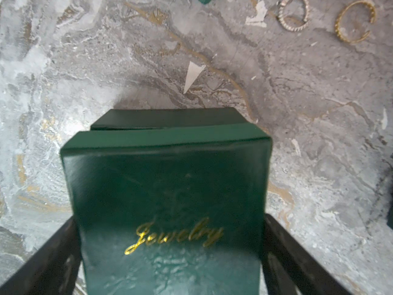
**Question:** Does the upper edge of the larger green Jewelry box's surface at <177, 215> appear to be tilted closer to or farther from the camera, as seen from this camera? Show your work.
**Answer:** Normal (right, down, forward): [0.16, 0.38, -0.91]
Result: closer

